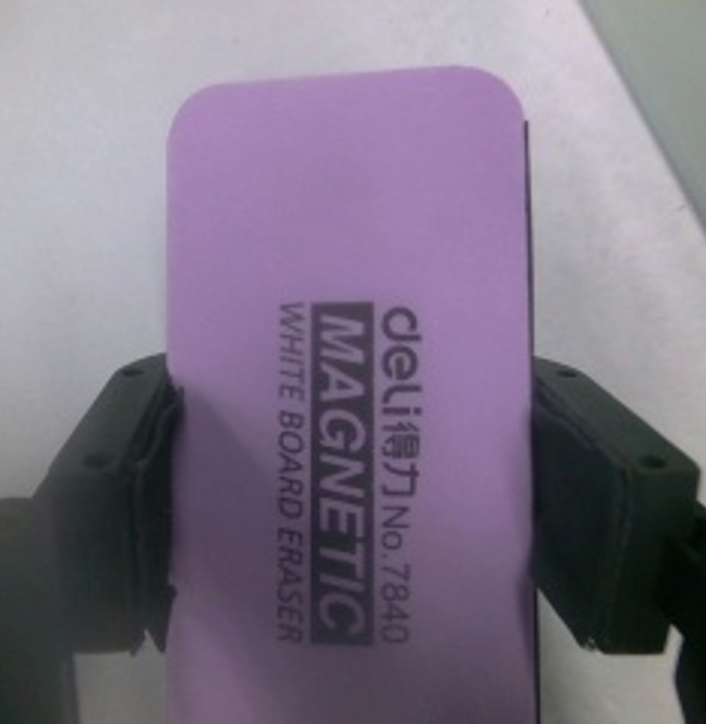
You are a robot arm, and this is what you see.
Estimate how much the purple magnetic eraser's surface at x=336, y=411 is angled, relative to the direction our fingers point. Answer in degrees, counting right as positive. -9
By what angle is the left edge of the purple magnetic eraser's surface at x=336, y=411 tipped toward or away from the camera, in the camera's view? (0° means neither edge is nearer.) away by 3°
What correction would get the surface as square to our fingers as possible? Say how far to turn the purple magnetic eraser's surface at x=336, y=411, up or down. turn it down by 20°
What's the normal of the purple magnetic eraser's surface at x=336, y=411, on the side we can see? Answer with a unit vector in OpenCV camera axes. x=-0.04, y=-0.05, z=-1.00
